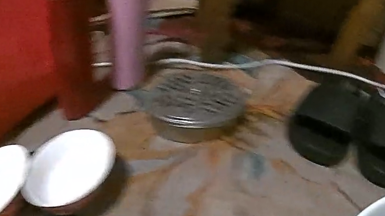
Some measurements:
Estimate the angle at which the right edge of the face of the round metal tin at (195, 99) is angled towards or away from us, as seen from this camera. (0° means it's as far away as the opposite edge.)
Away by 3°
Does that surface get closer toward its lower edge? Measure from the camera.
Yes
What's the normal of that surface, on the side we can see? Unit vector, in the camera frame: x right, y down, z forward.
[0.02, -0.82, -0.57]
